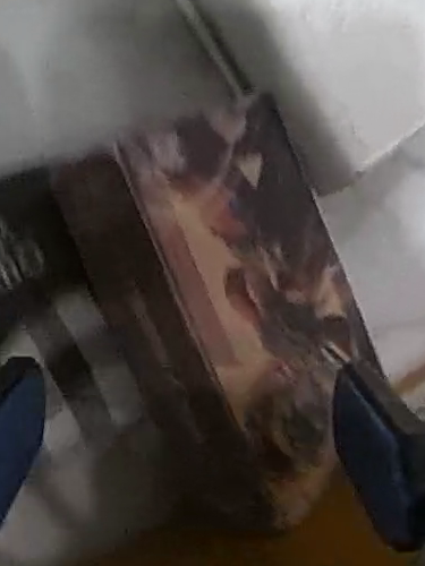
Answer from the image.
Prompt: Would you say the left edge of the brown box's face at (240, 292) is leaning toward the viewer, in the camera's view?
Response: Yes

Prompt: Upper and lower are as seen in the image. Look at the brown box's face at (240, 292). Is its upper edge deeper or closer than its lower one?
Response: Deeper

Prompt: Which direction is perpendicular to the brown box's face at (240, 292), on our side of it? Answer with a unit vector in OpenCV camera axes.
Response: x=0.69, y=-0.22, z=-0.69

